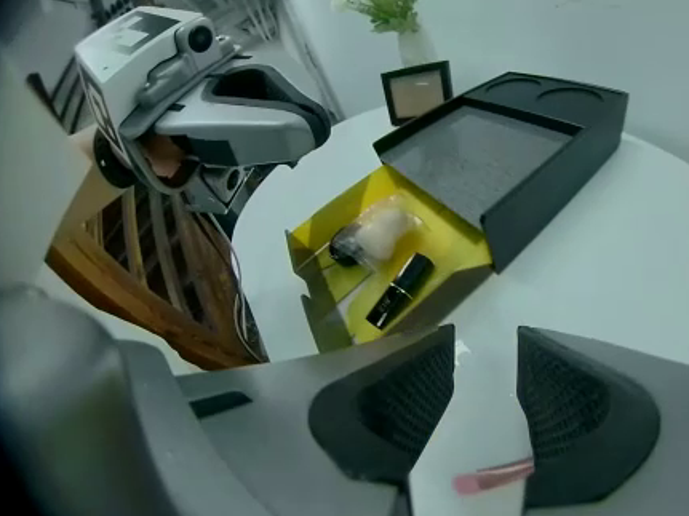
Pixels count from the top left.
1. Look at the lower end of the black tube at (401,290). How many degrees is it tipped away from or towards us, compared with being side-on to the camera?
Towards us by 3°.
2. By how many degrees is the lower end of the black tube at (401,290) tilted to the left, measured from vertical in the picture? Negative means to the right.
38
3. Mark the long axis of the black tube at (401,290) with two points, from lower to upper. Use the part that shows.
(374,325) and (426,257)
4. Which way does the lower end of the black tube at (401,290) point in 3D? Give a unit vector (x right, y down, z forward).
[-0.66, 0.75, -0.02]
